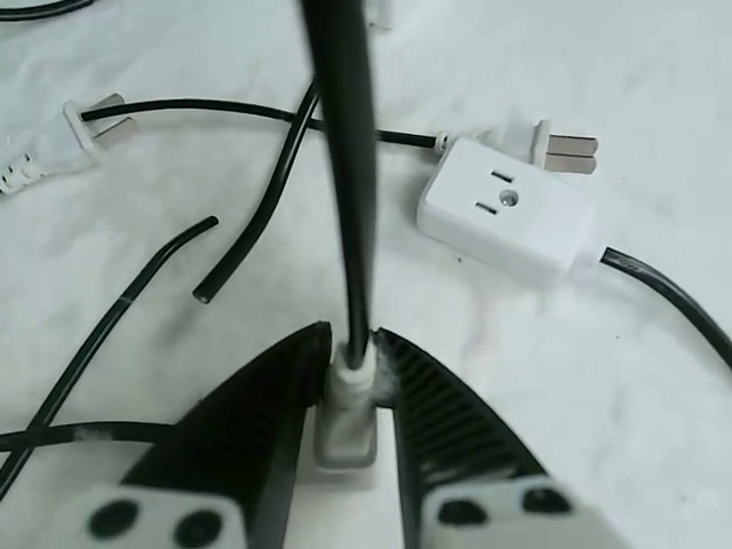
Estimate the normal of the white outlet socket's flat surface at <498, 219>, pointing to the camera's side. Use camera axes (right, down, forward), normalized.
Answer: [0.00, -0.36, -0.93]
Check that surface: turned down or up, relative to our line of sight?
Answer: up
